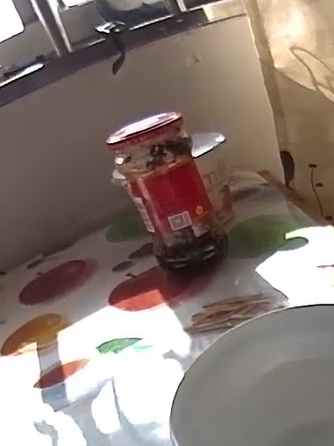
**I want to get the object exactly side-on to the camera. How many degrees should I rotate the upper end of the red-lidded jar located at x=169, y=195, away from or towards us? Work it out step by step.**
Ends: upper x=137, y=121; lower x=200, y=270
Axis, lower to upper (right, down, forward): [-0.37, -0.88, -0.31]
Result: turn it 16 degrees away from us

